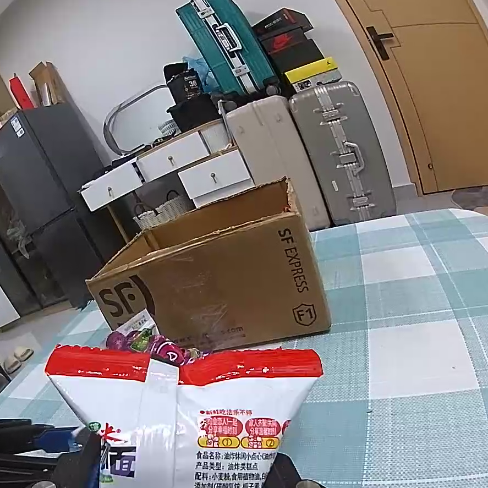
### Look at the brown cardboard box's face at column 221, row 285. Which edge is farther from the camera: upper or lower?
the lower edge

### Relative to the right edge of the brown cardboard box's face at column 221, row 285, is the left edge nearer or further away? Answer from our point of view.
further away

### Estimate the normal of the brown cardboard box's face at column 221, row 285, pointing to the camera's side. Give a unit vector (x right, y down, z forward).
(-0.16, 0.33, -0.93)

